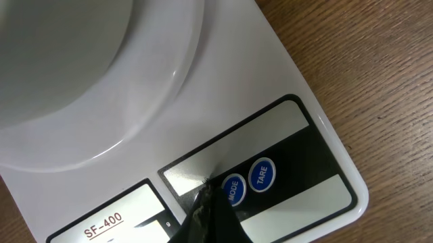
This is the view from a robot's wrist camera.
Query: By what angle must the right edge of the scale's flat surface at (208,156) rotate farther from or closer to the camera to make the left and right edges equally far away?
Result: turn it farther from the camera by 10°
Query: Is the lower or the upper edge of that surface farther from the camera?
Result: the lower edge
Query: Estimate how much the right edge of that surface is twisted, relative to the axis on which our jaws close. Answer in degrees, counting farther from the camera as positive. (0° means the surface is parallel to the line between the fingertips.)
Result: -7
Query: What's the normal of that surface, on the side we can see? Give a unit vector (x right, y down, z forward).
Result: [-0.13, 0.11, -0.99]
